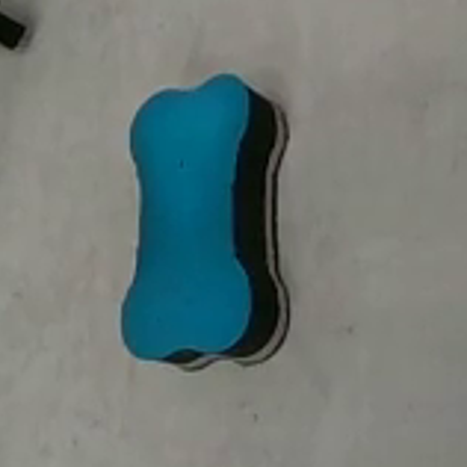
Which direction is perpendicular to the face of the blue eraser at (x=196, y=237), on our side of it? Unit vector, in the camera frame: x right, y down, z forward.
[-0.52, -0.27, -0.81]

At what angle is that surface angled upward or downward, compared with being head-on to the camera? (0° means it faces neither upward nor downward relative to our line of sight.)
18° up

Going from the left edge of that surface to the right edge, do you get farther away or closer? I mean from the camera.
closer

